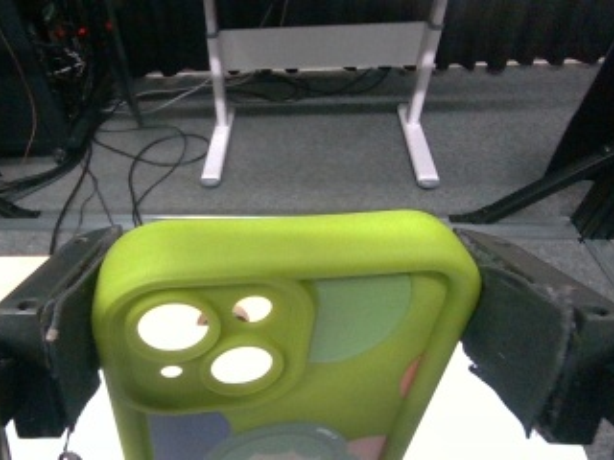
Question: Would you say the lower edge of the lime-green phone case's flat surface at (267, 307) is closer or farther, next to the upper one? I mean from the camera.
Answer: Farther

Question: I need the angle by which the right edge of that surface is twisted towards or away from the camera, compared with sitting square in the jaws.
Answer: Away from the camera by 6°

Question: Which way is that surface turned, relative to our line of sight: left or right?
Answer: Right

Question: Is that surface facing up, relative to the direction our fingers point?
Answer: No

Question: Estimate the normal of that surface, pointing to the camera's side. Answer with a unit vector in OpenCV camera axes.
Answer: (0.25, 0.50, -0.83)

